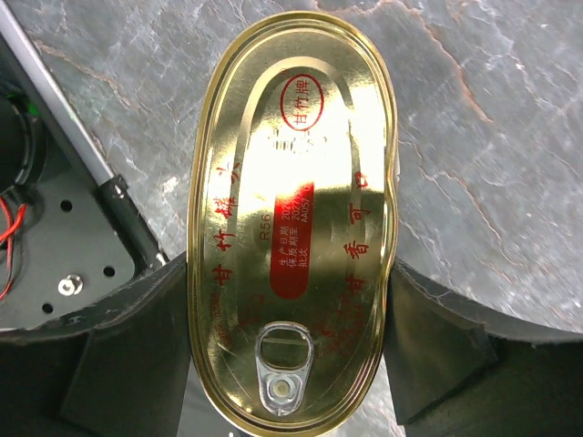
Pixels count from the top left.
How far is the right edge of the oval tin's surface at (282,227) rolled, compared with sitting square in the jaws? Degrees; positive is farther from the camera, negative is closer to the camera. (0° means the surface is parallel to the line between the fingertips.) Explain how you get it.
Normal (right, down, forward): x=-0.06, y=-0.05, z=-1.00
Line between the fingertips: x=1.00, y=0.00, z=0.01
Result: -4
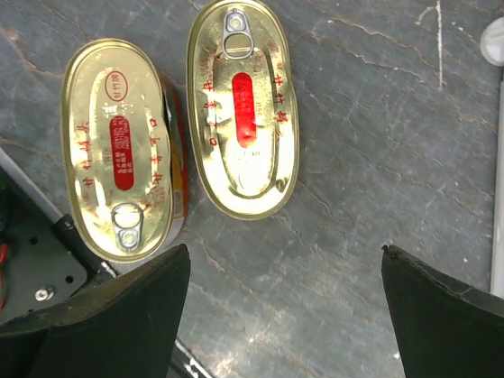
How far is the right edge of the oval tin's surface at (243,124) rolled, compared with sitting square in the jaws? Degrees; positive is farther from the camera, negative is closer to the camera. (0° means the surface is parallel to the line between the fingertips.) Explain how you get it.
Normal (right, down, forward): x=-0.10, y=-0.03, z=-0.99
Line between the fingertips: x=1.00, y=0.00, z=-0.10
Result: 0
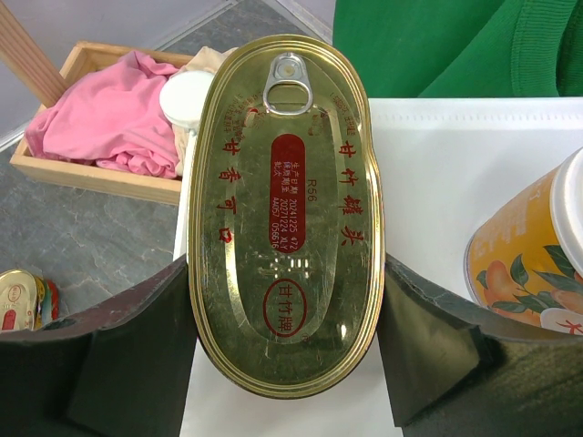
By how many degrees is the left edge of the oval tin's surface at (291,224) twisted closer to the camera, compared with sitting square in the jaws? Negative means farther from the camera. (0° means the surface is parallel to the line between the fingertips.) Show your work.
Normal (right, down, forward): x=0.03, y=-0.35, z=-0.94
Line between the fingertips: x=1.00, y=0.00, z=0.01
Result: 1
